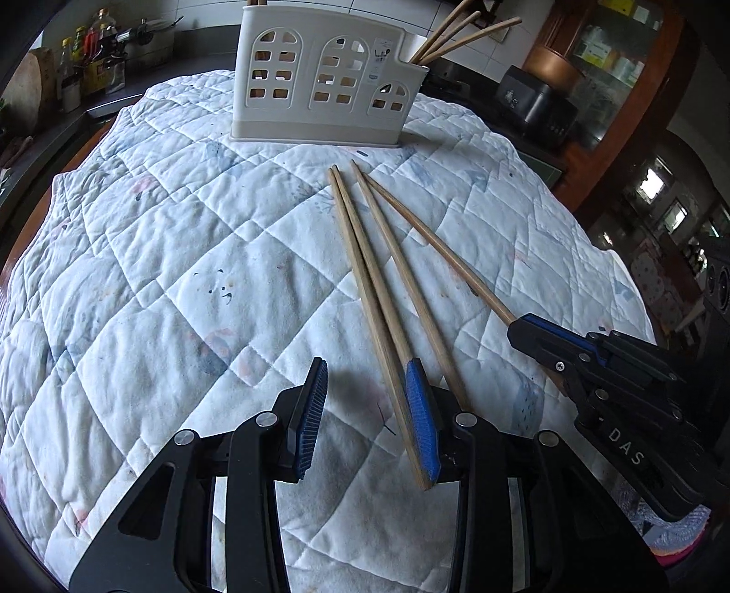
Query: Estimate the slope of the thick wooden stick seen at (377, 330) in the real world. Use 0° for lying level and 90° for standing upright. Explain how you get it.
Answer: Ends: upper (329, 169); lower (425, 489)
Axis, lower to upper (right, down, forward): x=-0.25, y=-0.84, z=0.48
Up: x=0.25, y=-0.55, z=-0.80
Result: 1°
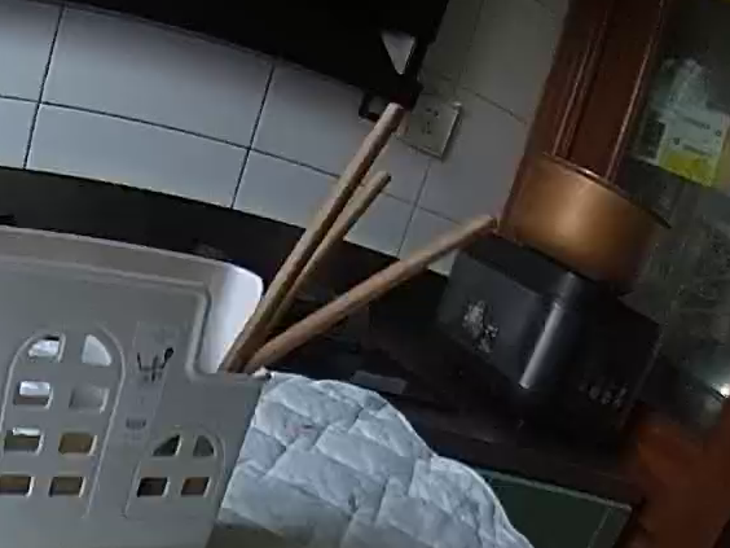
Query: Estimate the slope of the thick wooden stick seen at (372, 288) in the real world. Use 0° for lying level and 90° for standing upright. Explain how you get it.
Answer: Ends: right (493, 217); left (252, 365)
Axis, left to right (right, down, forward): x=0.82, y=-0.55, z=-0.15
Up: x=0.34, y=-0.93, z=-0.10
Result: 54°
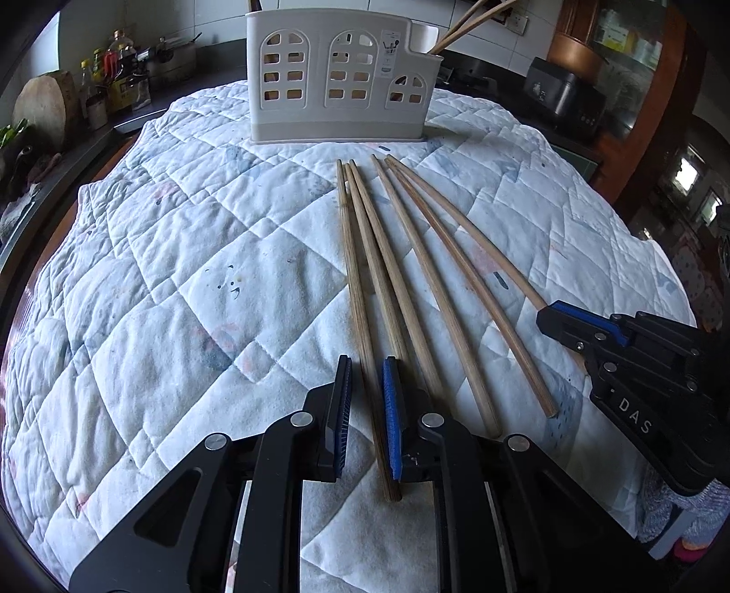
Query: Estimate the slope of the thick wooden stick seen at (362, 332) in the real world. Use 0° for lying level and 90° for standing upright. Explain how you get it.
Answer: Ends: upper (336, 160); lower (391, 502)
Axis, lower to upper (right, down, forward): x=-0.14, y=-0.83, z=0.54
Up: x=0.11, y=-0.57, z=-0.81
Result: 1°
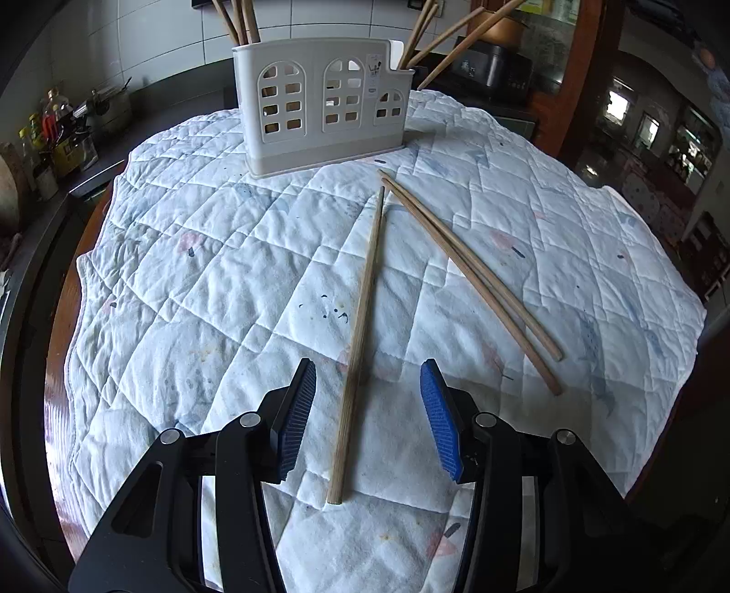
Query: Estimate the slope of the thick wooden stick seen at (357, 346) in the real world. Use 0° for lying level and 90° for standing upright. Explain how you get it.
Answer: Ends: upper (382, 186); lower (333, 504)
Axis, lower to upper (right, down, forward): x=0.13, y=-0.81, z=0.57
Up: x=0.06, y=-0.59, z=-0.80
Result: 1°
